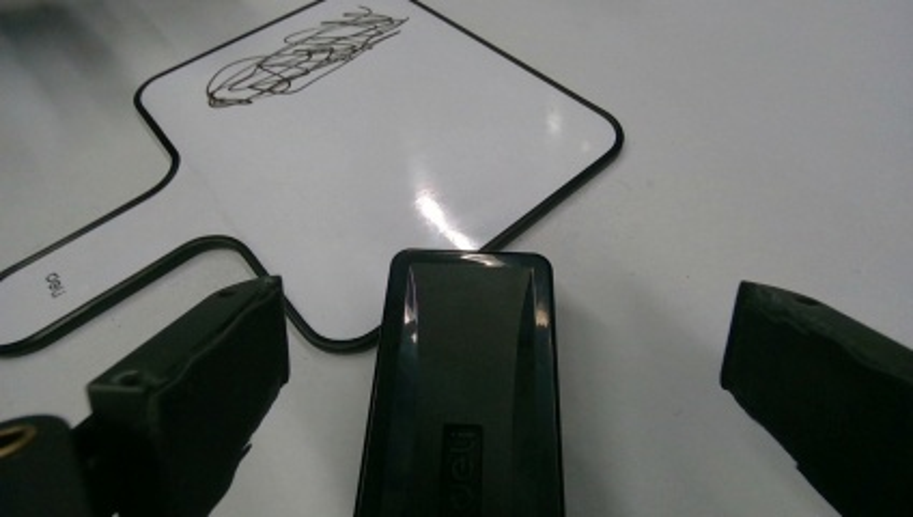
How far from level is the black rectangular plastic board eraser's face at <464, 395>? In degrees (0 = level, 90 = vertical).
1 deg

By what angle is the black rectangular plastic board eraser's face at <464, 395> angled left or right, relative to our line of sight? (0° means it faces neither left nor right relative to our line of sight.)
3 deg left

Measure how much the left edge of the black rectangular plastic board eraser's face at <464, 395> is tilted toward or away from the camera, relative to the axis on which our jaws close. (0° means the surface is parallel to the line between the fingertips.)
4 deg away from the camera

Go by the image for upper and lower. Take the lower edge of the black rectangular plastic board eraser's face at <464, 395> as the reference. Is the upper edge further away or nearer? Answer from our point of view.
further away

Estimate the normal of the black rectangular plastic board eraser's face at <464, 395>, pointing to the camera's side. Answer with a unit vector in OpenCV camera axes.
x=-0.06, y=-0.54, z=-0.84

